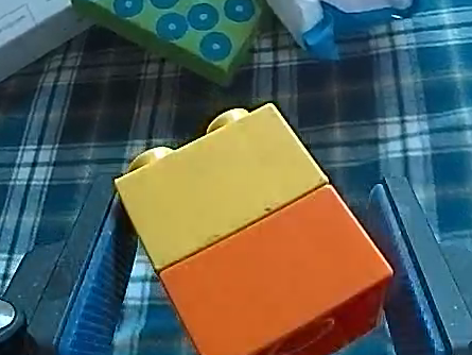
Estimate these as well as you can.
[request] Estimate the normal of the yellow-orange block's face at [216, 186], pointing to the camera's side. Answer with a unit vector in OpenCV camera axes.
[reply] (-0.14, -0.48, -0.86)
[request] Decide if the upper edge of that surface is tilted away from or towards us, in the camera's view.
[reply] Away from us
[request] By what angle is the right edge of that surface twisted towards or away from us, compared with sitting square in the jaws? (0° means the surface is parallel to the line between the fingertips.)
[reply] 8° towards us
